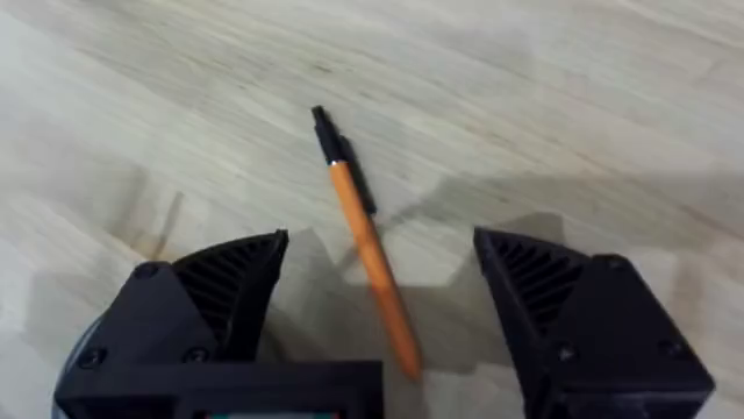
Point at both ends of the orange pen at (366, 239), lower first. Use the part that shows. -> (417, 379) and (317, 106)
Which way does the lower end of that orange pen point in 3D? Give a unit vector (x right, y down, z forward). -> x=0.35, y=0.93, z=-0.12
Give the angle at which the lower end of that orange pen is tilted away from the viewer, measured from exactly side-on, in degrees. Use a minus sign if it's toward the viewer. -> -4
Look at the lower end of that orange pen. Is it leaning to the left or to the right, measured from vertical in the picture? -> To the right
